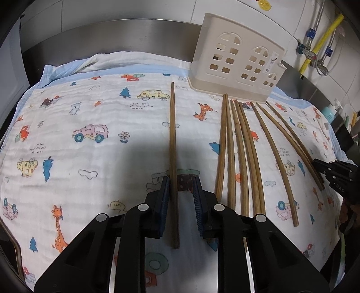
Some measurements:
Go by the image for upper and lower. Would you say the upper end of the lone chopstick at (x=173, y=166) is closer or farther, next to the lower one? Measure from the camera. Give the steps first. Ends: upper (x=172, y=82); lower (x=176, y=249)
Axis, lower to upper (right, down, forward): (-0.04, -0.82, 0.57)
Result: Farther.
